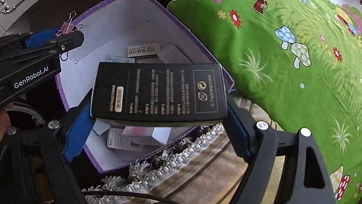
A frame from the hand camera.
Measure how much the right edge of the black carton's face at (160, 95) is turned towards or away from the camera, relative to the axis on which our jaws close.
4 degrees towards
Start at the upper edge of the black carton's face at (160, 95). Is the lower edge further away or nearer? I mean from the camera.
nearer
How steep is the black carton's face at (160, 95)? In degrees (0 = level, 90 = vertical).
2 degrees
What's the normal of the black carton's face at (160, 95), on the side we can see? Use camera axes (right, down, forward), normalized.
[0.05, -0.23, -0.97]
